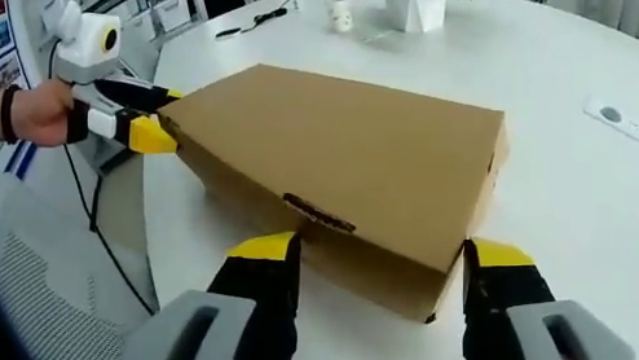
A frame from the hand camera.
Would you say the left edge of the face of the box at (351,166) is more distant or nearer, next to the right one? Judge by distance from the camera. more distant
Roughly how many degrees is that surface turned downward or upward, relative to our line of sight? 51° up
